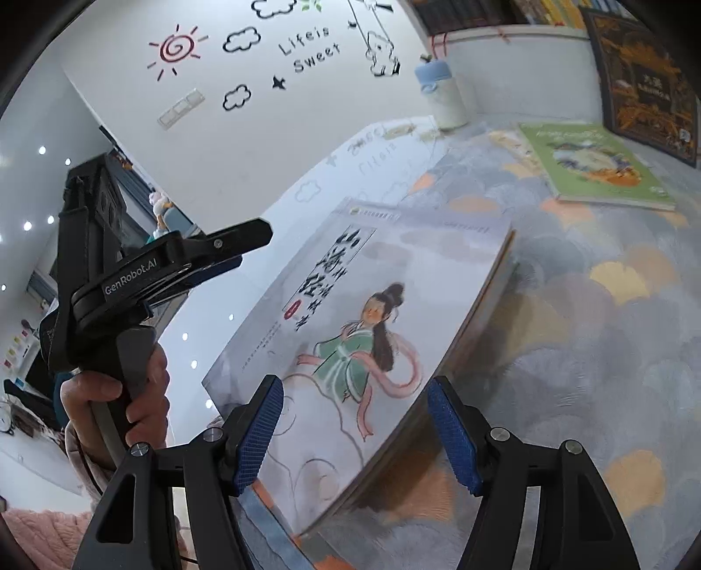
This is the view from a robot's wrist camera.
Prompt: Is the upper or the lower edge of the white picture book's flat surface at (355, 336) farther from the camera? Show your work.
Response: Normal (right, down, forward): (-0.45, -0.60, -0.66)
Result: upper

